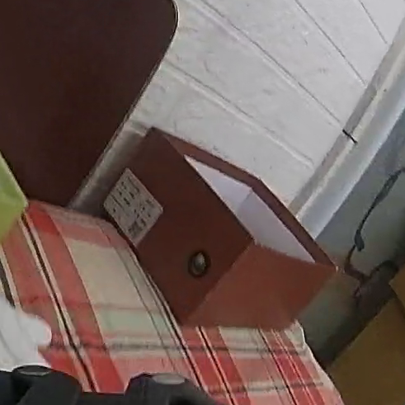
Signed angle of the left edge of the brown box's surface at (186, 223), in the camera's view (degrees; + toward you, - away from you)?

-32

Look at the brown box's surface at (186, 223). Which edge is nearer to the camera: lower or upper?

Lower

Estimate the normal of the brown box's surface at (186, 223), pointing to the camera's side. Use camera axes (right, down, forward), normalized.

[-0.51, -0.15, -0.85]

